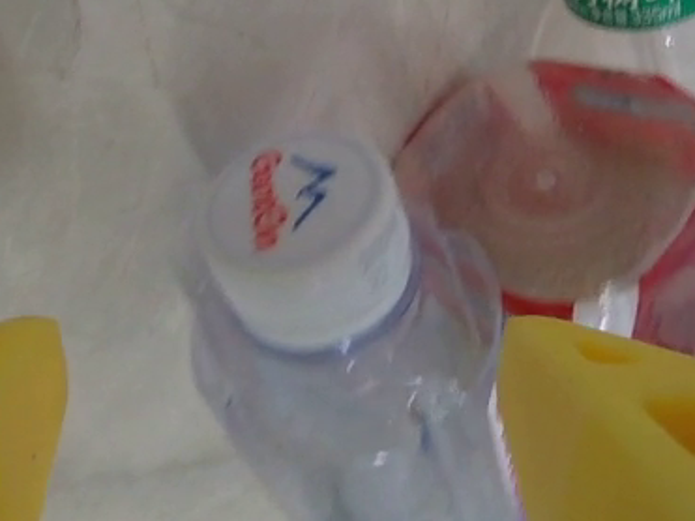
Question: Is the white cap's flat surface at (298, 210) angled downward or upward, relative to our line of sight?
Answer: upward

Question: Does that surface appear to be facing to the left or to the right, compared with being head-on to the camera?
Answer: to the left

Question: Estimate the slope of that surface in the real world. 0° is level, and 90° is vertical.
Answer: 88 deg

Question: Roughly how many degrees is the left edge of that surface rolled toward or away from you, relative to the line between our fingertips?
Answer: away from me by 18 deg

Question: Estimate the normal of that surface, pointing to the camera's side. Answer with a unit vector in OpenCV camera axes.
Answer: [-0.25, -0.56, -0.79]

